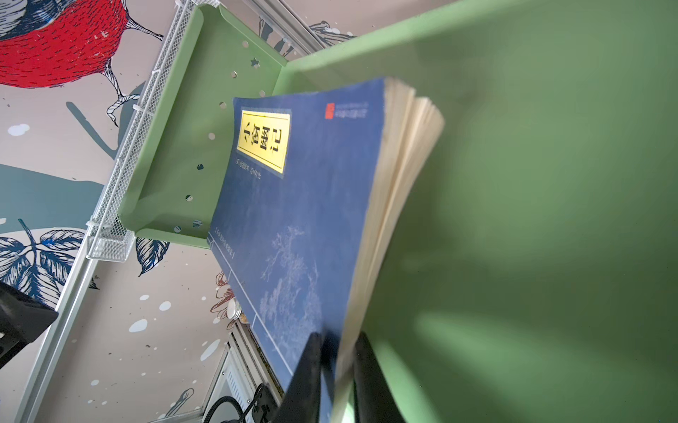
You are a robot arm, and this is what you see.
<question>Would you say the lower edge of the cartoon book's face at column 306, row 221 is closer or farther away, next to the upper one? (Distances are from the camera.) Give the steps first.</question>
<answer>Normal (right, down, forward): [-0.77, -0.12, -0.62]
Result: closer</answer>
